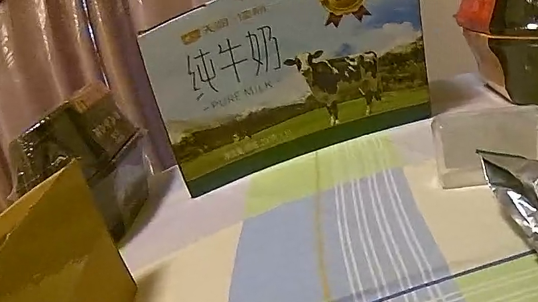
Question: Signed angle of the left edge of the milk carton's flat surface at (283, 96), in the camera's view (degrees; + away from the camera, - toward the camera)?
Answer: -2

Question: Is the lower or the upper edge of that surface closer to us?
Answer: Upper.

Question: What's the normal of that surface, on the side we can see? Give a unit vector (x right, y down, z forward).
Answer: (0.01, 0.30, -0.95)

